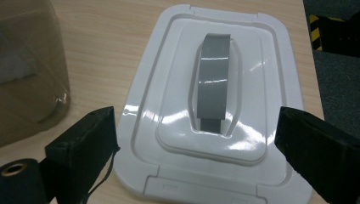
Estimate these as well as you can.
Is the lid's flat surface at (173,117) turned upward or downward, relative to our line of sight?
Upward
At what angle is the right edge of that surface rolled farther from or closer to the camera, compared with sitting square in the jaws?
1° closer to the camera
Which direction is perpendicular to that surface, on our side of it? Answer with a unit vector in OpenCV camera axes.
(0.00, -0.54, -0.84)
